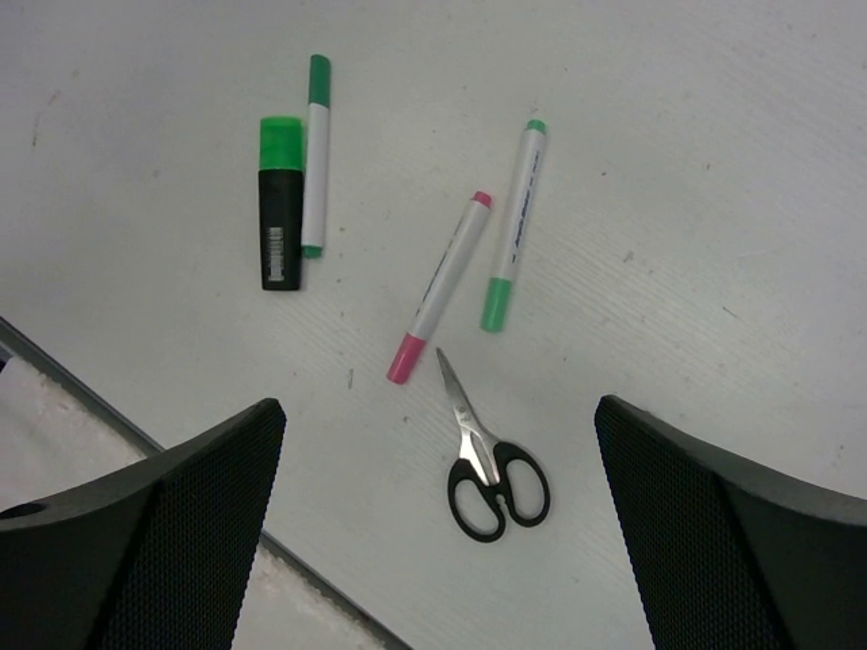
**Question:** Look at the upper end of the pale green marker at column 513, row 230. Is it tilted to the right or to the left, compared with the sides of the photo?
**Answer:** to the right

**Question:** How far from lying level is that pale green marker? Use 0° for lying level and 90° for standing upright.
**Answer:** 1°

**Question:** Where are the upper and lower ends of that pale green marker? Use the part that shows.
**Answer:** column 538, row 120 and column 490, row 331

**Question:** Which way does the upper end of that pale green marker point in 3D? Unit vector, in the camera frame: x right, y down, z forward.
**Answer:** [0.22, -0.98, -0.02]

